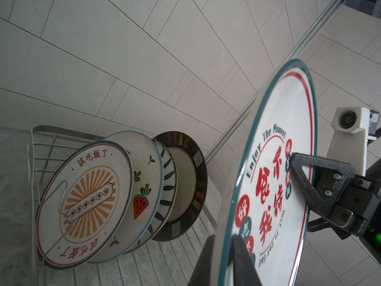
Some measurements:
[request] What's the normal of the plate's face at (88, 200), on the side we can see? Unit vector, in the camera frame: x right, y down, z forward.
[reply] [-0.40, -0.43, -0.81]
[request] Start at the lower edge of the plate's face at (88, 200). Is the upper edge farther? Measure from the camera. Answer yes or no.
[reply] yes
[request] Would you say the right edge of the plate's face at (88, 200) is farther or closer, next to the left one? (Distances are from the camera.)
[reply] closer
